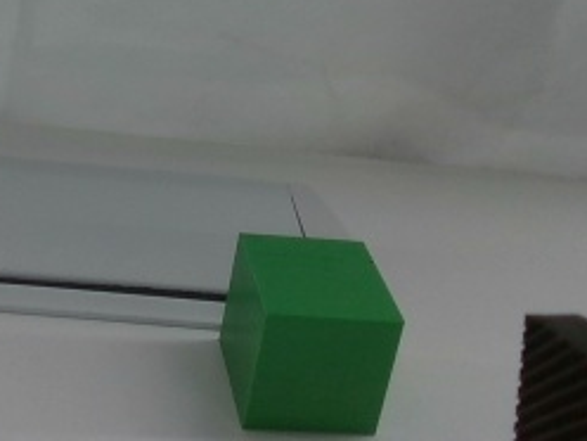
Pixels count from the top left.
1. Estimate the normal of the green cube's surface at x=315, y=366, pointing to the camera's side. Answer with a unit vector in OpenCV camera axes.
(0.13, 0.61, -0.78)
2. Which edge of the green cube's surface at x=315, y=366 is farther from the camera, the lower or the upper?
lower
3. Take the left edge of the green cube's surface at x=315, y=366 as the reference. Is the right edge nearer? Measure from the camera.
no
